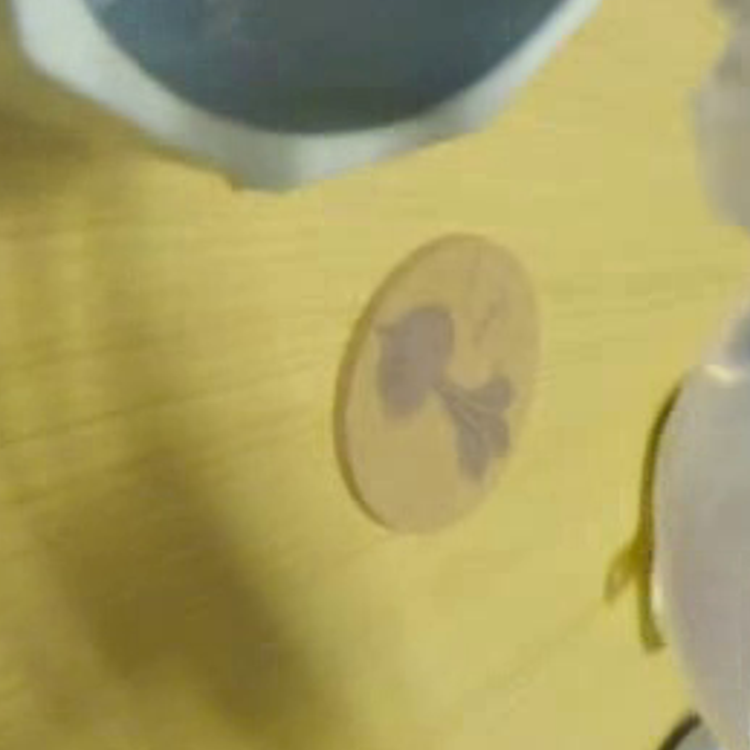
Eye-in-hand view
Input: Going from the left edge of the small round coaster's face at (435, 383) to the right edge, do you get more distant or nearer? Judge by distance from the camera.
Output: More distant
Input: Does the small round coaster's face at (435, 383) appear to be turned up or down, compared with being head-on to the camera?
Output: Down
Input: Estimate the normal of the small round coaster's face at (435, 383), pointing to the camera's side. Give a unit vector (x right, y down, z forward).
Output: (0.73, 0.25, -0.64)
